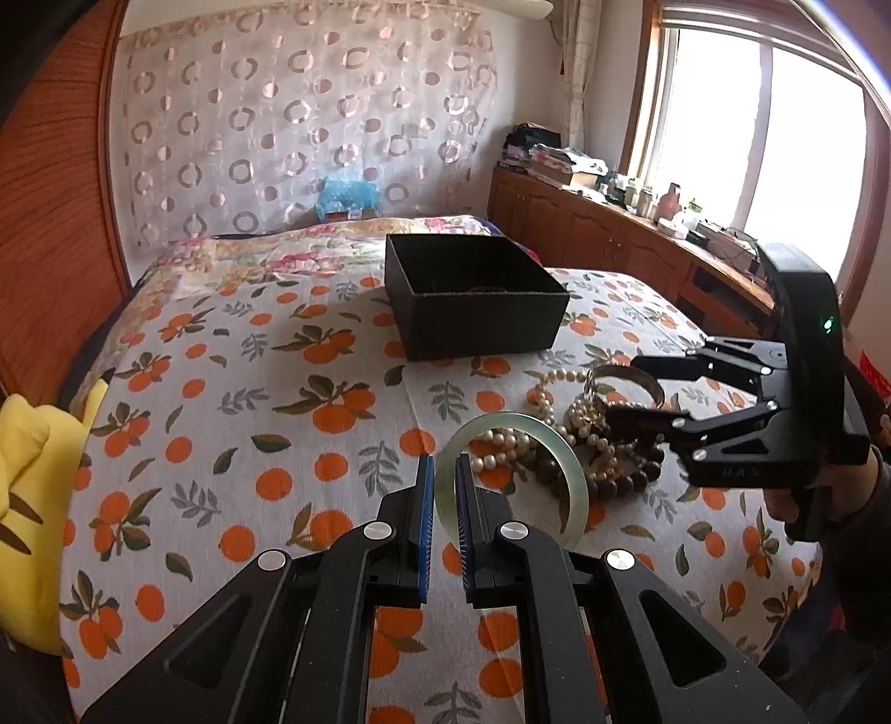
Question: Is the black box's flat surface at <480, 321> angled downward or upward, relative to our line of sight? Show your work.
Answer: Normal (right, down, forward): [0.28, 0.65, -0.71]
Result: down

